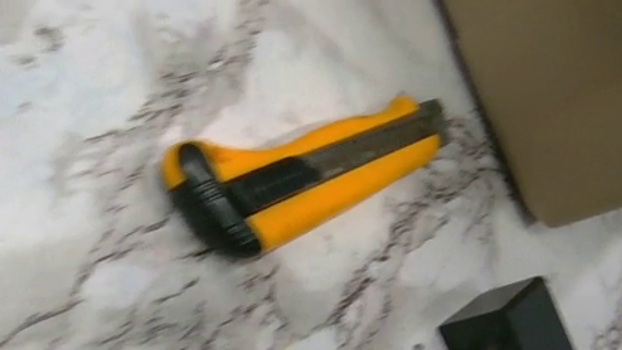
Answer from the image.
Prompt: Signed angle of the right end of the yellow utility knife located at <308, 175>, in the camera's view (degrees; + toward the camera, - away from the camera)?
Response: -51

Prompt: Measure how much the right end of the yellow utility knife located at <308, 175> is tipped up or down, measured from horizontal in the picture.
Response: up by 22°

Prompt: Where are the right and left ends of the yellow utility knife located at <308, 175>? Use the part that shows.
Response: <444, 119> and <181, 227>

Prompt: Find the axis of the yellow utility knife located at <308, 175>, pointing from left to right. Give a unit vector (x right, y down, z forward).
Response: x=0.62, y=-0.24, z=0.75

